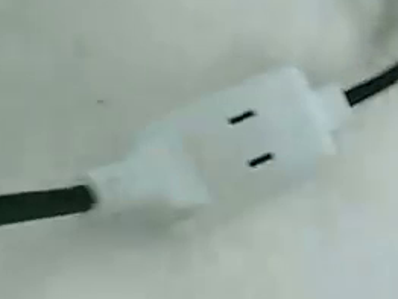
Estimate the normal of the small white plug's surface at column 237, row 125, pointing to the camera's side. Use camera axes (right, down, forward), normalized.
(-0.08, 0.05, -1.00)
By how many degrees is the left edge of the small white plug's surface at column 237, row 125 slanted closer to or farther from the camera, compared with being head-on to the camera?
Farther by 1°.
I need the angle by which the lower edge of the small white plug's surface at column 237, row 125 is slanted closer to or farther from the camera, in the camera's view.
Farther by 1°.
